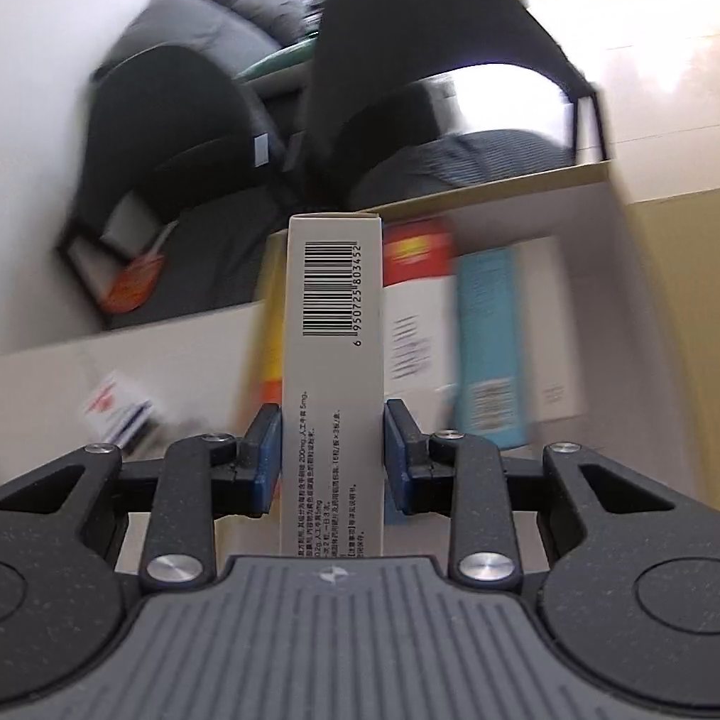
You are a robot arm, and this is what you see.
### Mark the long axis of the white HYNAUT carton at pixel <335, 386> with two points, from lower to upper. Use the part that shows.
<333, 557> and <336, 214>

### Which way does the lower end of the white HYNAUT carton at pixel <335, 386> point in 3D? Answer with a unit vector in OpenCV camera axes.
x=0.00, y=0.98, z=-0.21

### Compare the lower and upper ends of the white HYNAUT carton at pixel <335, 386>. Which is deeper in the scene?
upper

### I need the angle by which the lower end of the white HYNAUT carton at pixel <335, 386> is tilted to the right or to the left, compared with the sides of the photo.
1° left

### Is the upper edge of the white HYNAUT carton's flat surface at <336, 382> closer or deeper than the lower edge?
deeper

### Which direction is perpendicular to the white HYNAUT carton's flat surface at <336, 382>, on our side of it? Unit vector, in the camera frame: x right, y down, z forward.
x=0.03, y=-0.21, z=-0.98

